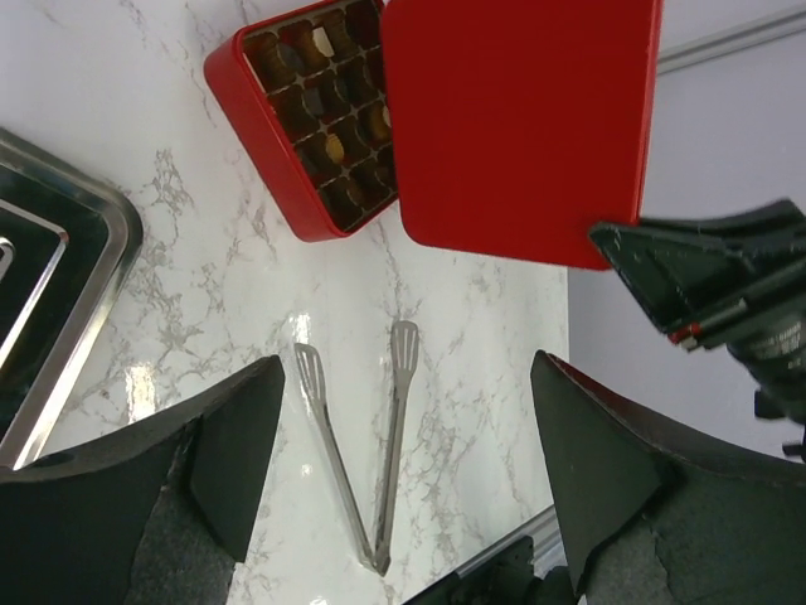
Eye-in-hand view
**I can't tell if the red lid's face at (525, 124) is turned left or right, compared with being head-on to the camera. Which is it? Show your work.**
Normal (right, down, forward): (-0.57, 0.46, -0.68)
Result: left

